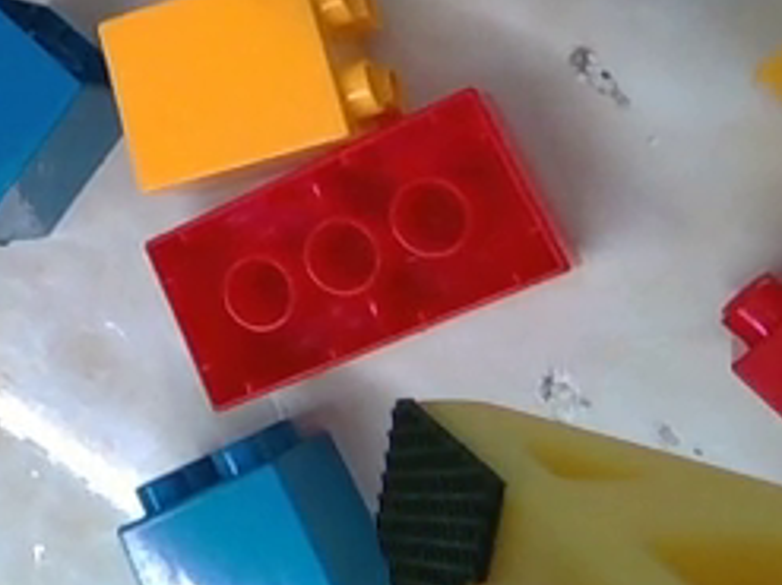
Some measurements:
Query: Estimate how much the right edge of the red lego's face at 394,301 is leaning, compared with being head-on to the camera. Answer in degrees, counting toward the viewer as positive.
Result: 13
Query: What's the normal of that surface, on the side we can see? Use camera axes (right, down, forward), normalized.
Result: [-0.23, 0.08, -0.97]
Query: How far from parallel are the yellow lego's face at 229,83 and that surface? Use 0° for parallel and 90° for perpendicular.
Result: 0°
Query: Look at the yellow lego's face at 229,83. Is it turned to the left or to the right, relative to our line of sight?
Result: Left
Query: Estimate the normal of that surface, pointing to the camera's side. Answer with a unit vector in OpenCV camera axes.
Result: [-0.23, 0.07, -0.97]
